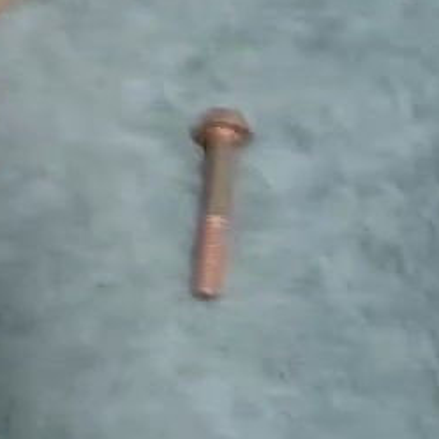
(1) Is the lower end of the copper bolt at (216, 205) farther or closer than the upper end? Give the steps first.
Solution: Ends: lower (207, 299); upper (225, 110)
Axis, upper to lower (right, down, forward): (-0.07, 0.89, -0.45)
Result: Closer.
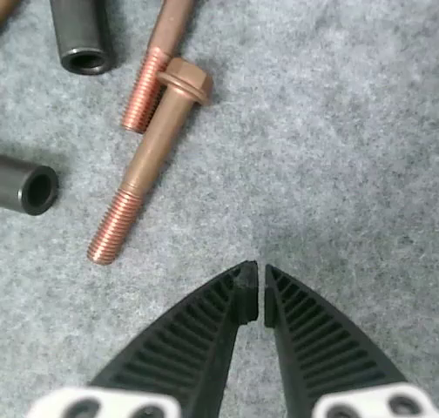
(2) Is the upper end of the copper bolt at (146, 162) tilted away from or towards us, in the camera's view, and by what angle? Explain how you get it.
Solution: Ends: upper (192, 64); lower (97, 263)
Axis, lower to upper (right, down, forward): (0.43, -0.90, -0.10)
Result: 4° towards.
